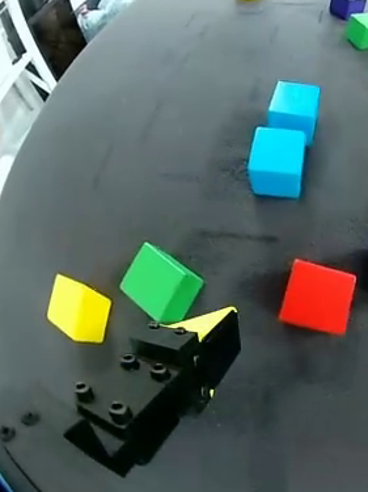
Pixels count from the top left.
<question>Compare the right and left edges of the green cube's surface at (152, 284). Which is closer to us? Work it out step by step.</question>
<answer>Normal (right, down, forward): x=-0.35, y=-0.28, z=-0.89
Result: right</answer>
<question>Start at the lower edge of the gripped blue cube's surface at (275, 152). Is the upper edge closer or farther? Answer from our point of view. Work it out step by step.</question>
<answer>Normal (right, down, forward): x=-0.36, y=-0.26, z=-0.90
Result: farther</answer>
